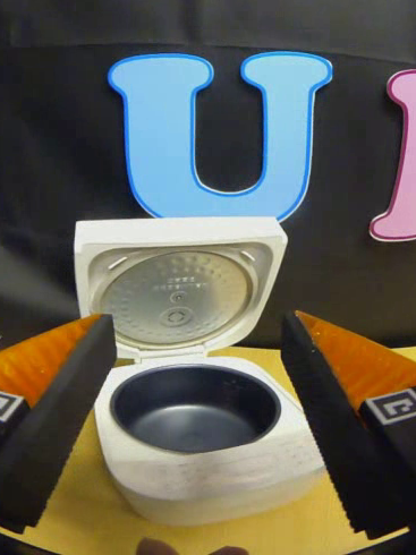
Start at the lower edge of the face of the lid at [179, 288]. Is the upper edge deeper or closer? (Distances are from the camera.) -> closer
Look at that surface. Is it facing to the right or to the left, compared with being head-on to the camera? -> right
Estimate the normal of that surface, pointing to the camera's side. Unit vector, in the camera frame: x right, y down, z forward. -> x=0.28, y=0.70, z=-0.66
